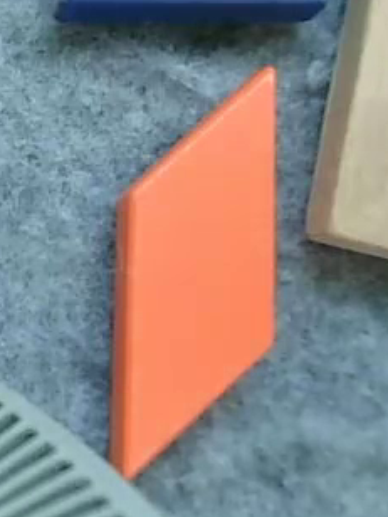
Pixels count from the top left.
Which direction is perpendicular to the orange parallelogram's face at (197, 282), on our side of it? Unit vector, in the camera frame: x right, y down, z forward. (0.36, -0.04, -0.93)
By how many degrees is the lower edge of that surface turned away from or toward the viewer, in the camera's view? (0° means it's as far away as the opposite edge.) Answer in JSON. {"direction": "toward", "degrees": 1}
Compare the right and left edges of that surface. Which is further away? The right edge.
